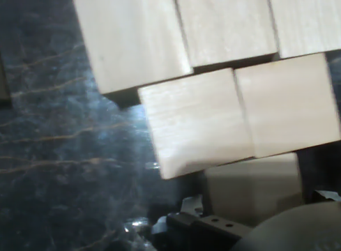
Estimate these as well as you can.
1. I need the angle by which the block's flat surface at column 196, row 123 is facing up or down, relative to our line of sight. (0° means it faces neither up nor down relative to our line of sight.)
up by 2 degrees
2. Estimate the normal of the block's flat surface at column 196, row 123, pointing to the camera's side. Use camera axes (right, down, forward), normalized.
[0.03, -0.03, -1.00]
